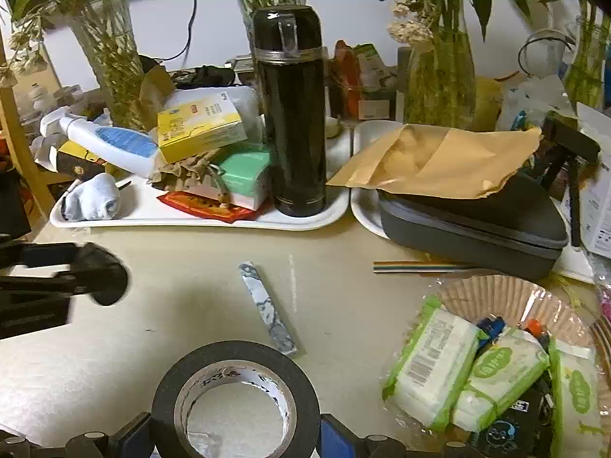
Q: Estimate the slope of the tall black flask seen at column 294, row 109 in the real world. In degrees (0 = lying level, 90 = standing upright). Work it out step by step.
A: Ends: lower column 301, row 216; upper column 283, row 4
Axis, upper to lower (right, down, forward): (0.01, 0.72, 0.69)
Up: (-0.02, -0.75, -0.66)
Result: 88°
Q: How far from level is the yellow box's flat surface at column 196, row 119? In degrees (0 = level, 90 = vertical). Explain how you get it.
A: Normal (right, down, forward): (-0.09, -0.69, -0.71)
Up: (-0.02, -0.75, -0.66)
Result: 6°
